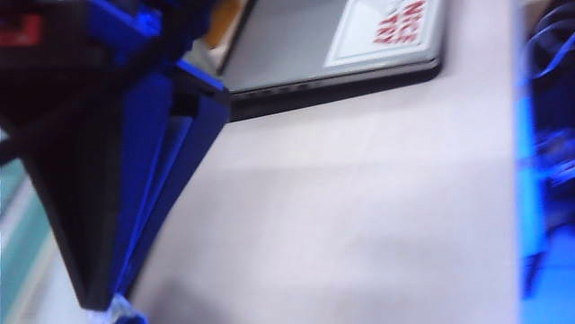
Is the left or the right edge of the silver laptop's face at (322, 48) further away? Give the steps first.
Normal (right, down, forward): [-0.48, -0.57, -0.67]
Result: The left edge.

